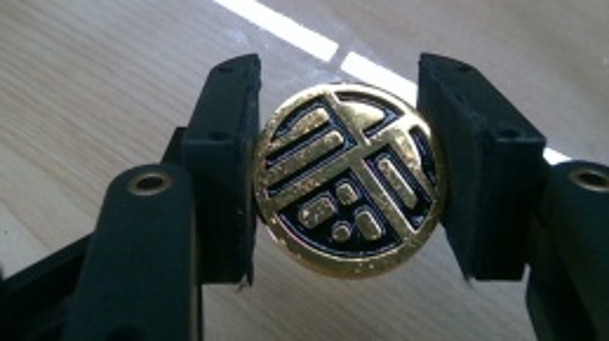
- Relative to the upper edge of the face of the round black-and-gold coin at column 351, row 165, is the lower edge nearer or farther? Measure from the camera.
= nearer
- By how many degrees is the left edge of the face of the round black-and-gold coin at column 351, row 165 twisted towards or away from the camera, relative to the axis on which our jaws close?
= away by 1 degree
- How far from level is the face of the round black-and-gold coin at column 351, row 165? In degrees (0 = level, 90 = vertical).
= 2 degrees
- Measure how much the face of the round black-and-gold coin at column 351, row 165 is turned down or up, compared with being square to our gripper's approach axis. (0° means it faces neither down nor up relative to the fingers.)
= up by 46 degrees
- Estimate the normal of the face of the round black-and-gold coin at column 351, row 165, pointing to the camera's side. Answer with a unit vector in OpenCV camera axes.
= [0.00, -0.26, -0.96]
